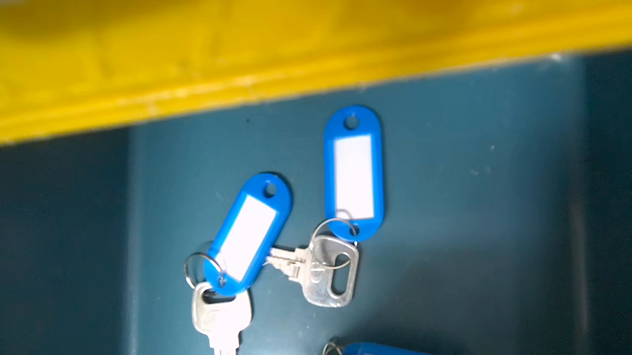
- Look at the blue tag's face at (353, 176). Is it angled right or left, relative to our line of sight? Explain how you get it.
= Normal (right, down, forward): x=-0.27, y=-0.28, z=-0.92
Result: left
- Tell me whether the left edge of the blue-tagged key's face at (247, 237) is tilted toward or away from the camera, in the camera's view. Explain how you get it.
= Normal (right, down, forward): x=-0.20, y=-0.25, z=-0.95
Result: away from the camera
